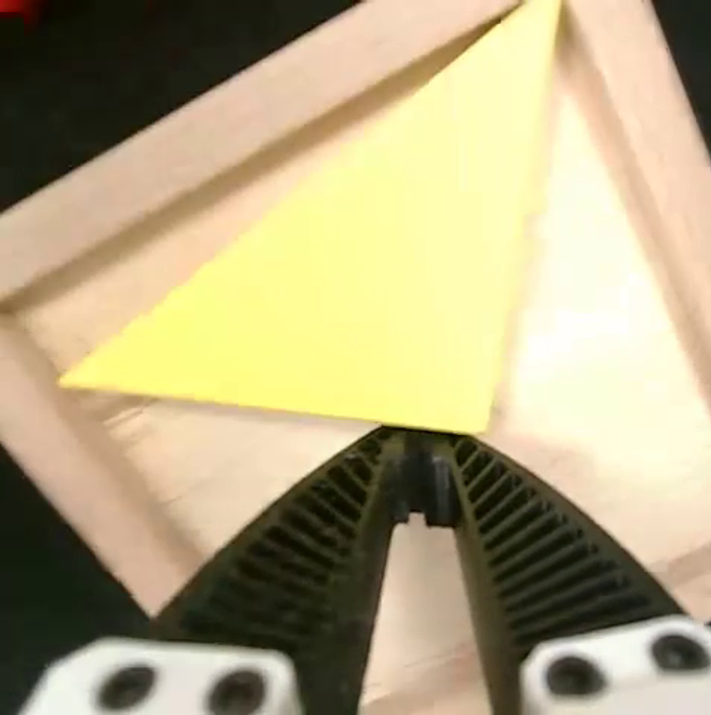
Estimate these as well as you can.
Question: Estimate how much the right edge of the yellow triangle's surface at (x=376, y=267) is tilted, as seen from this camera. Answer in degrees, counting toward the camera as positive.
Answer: 4

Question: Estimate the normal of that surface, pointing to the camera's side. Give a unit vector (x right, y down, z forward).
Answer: [-0.10, 0.27, -0.96]

